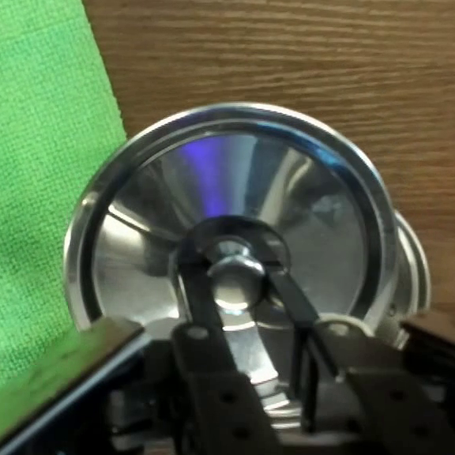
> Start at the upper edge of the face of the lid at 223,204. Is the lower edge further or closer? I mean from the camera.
Further
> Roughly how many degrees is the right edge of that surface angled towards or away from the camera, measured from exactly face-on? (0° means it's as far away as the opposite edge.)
7 degrees away
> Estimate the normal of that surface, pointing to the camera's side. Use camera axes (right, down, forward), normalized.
x=0.13, y=0.32, z=-0.94
